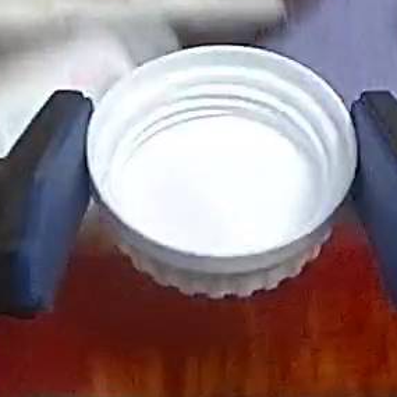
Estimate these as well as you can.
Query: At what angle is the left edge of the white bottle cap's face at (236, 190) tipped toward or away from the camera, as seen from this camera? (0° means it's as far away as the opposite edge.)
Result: 0 degrees
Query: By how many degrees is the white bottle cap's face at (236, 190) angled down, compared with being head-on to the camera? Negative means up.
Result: -30
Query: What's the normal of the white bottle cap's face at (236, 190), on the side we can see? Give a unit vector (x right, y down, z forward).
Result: [-0.03, -0.49, -0.87]
